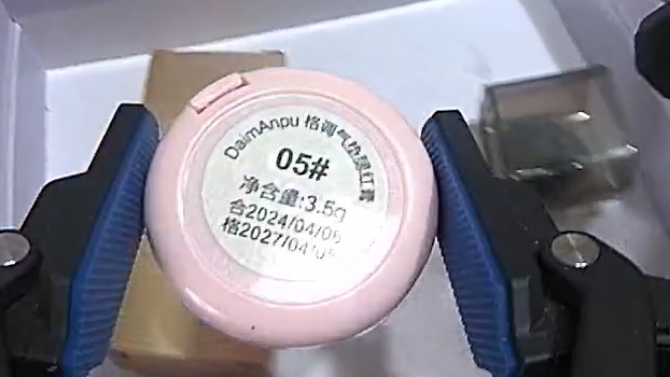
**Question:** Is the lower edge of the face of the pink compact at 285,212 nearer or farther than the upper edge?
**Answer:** Nearer

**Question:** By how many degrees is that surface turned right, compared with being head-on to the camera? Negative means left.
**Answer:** 3

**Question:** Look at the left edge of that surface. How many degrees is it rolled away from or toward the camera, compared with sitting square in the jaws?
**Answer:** 1° toward the camera

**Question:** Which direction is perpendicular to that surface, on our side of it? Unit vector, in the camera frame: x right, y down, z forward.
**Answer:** [0.11, -0.23, -0.97]

